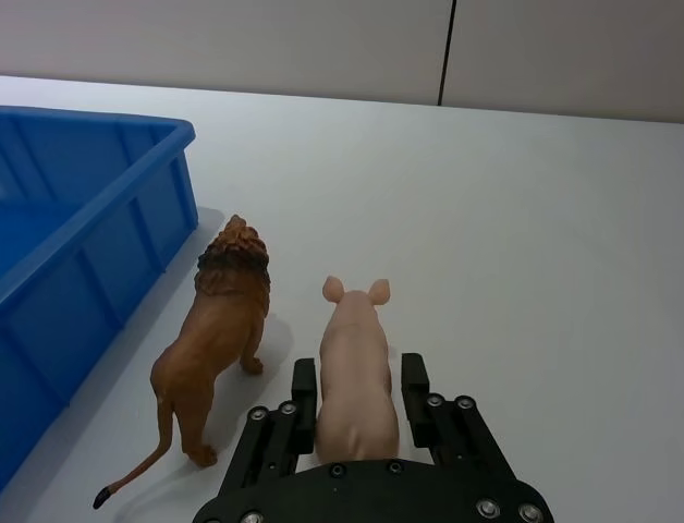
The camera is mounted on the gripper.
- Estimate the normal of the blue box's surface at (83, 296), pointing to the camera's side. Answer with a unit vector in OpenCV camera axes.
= [0.98, 0.17, -0.04]
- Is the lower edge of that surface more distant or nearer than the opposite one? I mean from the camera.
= More distant.
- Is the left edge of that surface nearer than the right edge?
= Yes.
